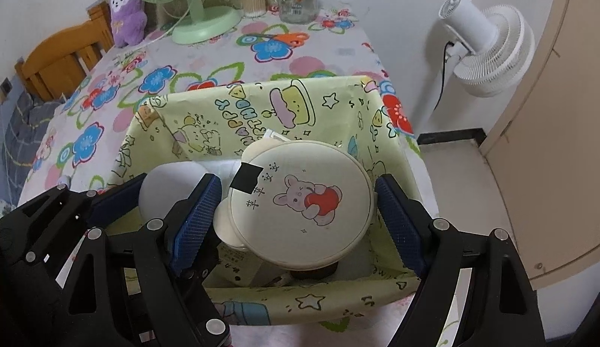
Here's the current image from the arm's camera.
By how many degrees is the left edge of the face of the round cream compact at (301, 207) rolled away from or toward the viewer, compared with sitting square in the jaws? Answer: away by 3 degrees
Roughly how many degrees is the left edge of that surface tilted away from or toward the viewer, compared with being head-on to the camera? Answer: away by 2 degrees
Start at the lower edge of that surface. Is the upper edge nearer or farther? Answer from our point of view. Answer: farther
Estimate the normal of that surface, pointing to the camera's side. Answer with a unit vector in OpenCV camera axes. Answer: [-0.04, -0.42, -0.91]
